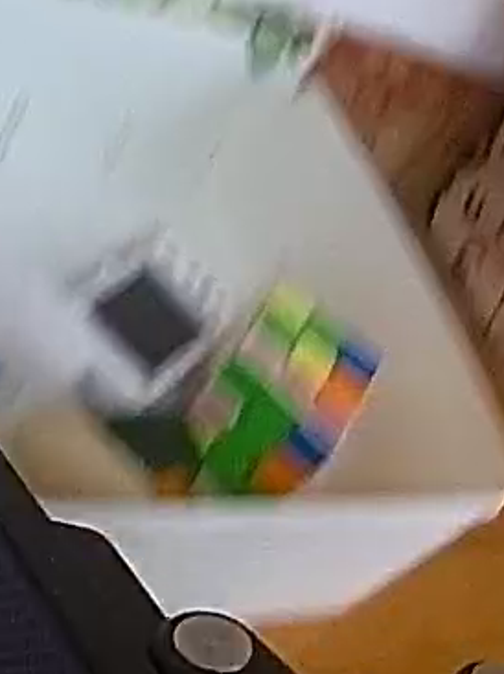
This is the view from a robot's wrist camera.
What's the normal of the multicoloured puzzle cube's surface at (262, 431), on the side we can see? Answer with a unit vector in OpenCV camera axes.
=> x=-0.42, y=0.29, z=-0.86
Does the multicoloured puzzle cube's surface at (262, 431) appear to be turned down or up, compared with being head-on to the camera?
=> down
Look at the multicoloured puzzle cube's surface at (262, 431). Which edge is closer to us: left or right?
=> right
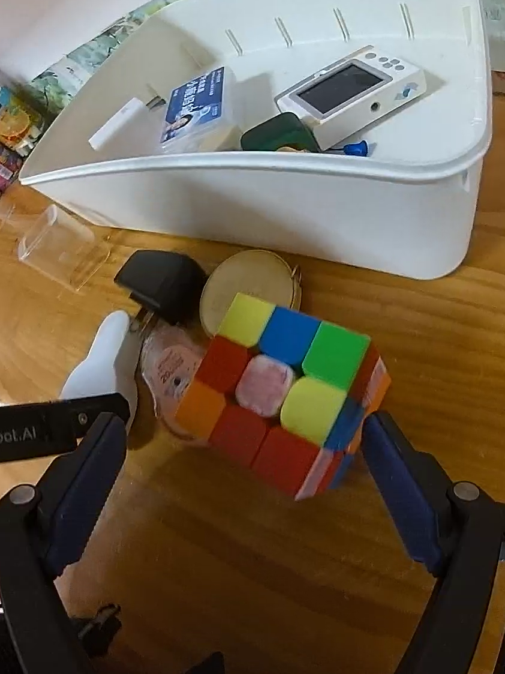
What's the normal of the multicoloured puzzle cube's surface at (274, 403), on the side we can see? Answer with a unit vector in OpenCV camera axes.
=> x=-0.44, y=-0.31, z=-0.84
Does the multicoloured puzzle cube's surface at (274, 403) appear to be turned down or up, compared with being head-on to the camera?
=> up
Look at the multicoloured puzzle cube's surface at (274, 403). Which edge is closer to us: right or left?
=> right
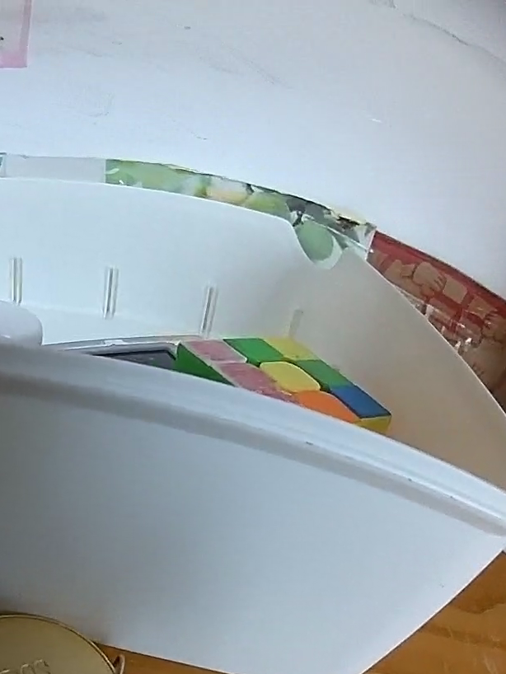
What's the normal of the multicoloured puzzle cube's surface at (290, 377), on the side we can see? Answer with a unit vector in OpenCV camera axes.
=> x=0.23, y=-0.91, z=-0.36
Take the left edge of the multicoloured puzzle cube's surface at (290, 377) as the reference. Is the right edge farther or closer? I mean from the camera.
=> farther
